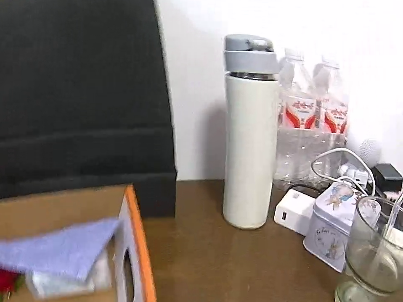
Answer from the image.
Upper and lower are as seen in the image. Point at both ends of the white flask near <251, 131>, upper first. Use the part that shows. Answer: <250, 35> and <241, 228>
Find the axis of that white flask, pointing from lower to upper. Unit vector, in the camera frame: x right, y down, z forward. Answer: [0.03, -0.94, -0.35]
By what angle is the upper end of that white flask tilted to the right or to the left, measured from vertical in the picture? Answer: 3° to the right
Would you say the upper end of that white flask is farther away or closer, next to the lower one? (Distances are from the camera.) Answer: closer
